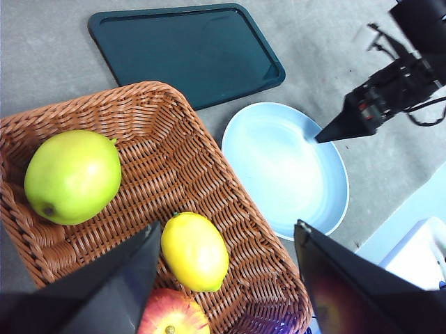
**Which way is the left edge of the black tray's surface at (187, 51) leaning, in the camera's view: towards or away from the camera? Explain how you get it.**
Normal (right, down, forward): (0.40, -0.40, -0.83)
Result: Towards

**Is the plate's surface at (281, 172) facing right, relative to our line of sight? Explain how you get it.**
Normal (right, down, forward): (0.41, -0.38, -0.83)
Result: Yes

